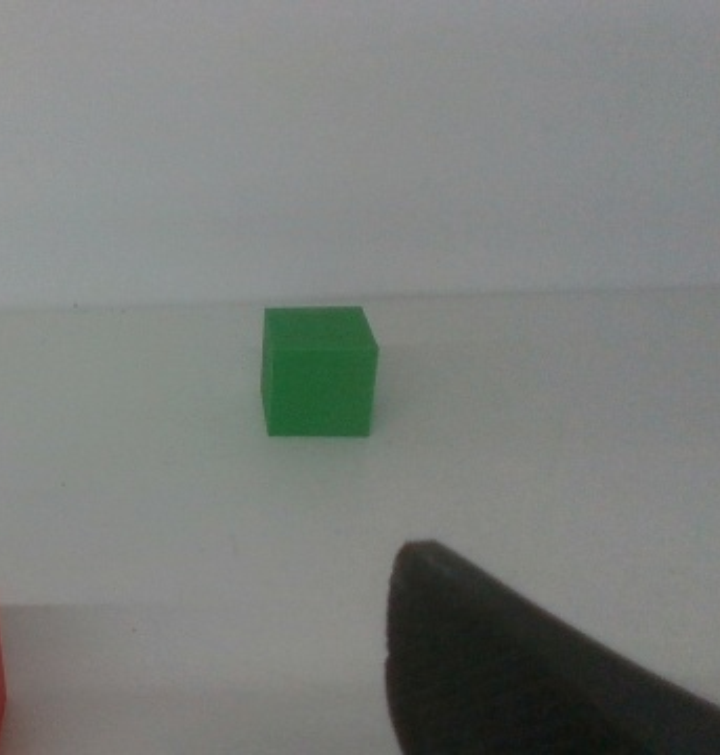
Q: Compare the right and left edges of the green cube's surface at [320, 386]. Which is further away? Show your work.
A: Normal (right, down, forward): x=0.16, y=0.51, z=-0.84
Result: the right edge
